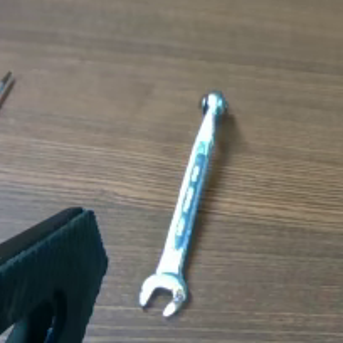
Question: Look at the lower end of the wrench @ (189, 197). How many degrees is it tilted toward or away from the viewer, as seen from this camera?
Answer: toward the viewer by 36°

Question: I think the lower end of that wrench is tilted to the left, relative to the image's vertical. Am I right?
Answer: yes

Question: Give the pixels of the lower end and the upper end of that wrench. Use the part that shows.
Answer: (157, 315) and (218, 91)

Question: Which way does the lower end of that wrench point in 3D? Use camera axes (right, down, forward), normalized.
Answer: (-0.22, 0.77, -0.60)

